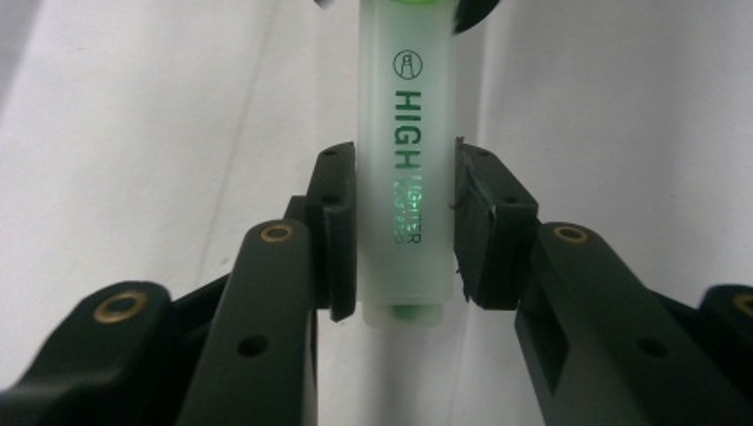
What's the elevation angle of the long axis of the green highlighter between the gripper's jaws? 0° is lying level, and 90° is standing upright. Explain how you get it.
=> Ends: upper 413,0; lower 399,327
Axis, lower to upper (right, down, forward): x=0.04, y=-1.00, z=-0.08
Up: x=-0.12, y=-0.19, z=-0.97
Result: 16°
